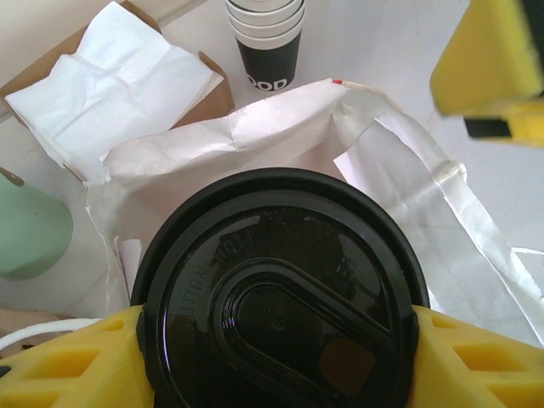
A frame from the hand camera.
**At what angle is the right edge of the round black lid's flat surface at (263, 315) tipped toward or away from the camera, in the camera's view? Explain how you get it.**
Normal (right, down, forward): x=0.00, y=-0.25, z=-0.97
Result: 2 degrees toward the camera

